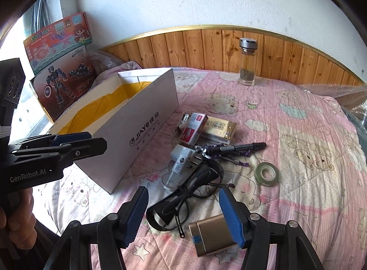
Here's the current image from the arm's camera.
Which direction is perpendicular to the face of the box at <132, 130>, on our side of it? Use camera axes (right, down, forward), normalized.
[0.89, 0.25, -0.38]

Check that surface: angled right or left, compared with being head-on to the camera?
right

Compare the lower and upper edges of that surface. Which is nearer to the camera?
upper

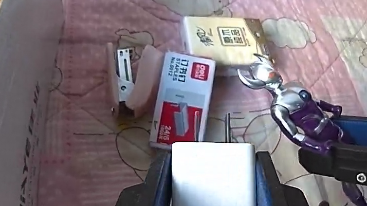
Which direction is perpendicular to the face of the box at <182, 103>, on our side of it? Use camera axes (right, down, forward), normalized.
[0.10, -0.17, -0.98]

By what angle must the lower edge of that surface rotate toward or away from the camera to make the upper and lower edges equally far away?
turn it away from the camera by 10 degrees

